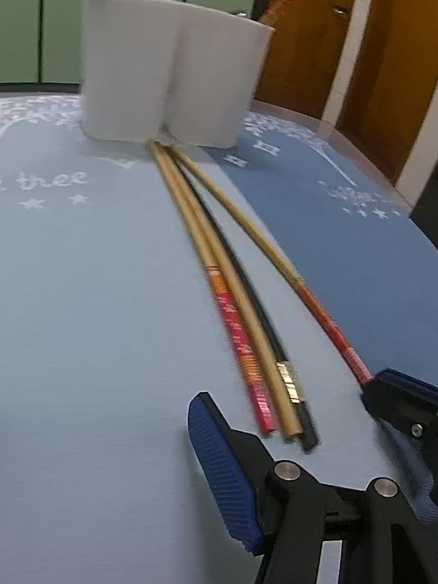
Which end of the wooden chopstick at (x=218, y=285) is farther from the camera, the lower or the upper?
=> The upper end.
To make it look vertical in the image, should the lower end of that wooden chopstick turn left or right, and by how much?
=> Turn it left by 22°.
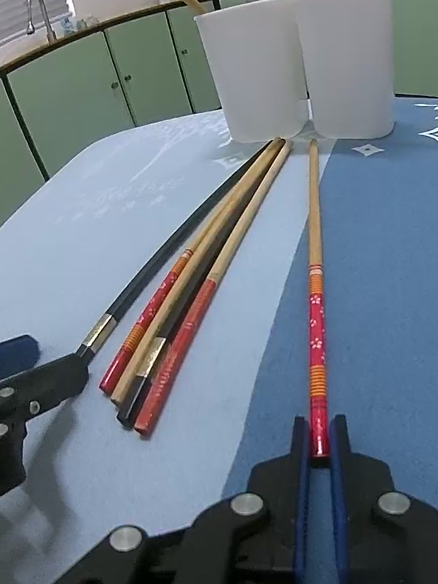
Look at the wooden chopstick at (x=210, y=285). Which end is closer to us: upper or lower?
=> The lower end.
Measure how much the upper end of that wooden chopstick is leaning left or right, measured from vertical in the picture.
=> Right by 27°.
